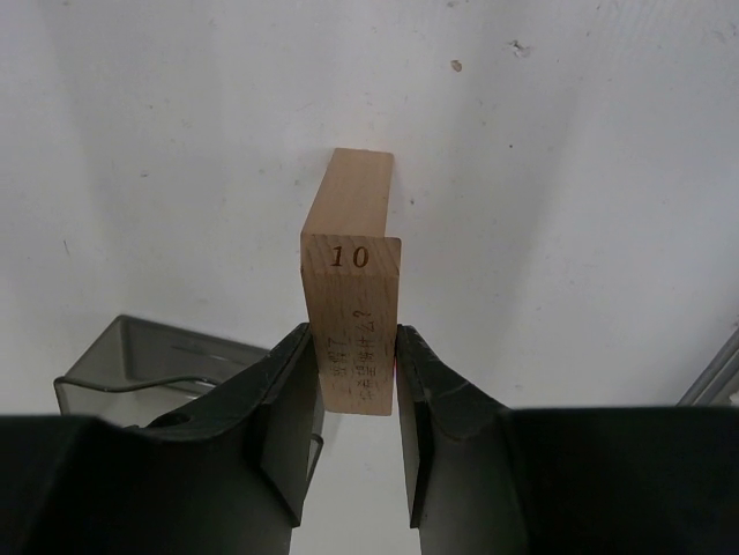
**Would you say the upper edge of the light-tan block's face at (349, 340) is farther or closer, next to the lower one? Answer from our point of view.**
Closer.

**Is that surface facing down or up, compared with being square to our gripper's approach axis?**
Up.

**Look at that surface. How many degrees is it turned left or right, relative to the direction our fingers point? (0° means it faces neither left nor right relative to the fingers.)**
Left by 4°.

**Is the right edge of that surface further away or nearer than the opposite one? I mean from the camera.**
Nearer.

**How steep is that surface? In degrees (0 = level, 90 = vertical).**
5°.

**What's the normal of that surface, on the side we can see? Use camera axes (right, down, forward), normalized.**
[-0.07, 0.65, -0.76]

